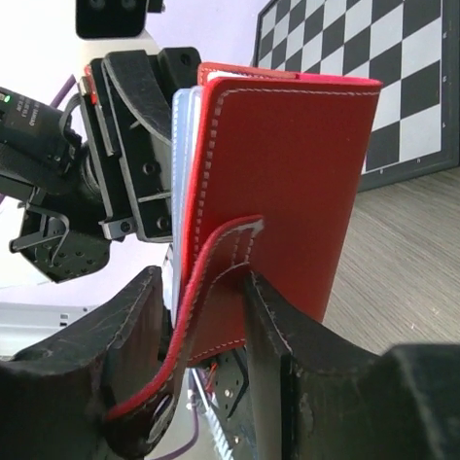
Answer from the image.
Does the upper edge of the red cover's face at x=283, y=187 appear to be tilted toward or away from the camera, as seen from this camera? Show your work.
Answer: Normal (right, down, forward): [0.42, 0.44, -0.80]
Result: Toward
